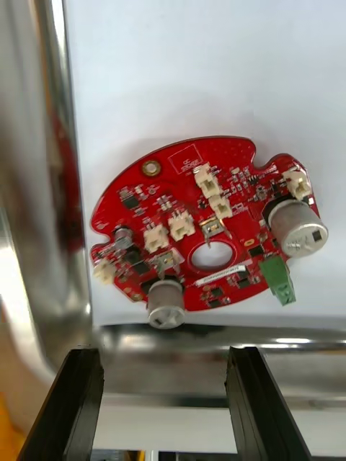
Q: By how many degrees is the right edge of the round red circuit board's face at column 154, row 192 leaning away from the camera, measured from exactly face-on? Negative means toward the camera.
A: 2
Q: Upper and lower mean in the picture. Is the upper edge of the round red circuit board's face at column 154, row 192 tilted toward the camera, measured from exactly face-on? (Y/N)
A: Y
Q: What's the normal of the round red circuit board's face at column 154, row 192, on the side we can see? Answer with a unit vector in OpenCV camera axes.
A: (0.08, 0.64, -0.77)
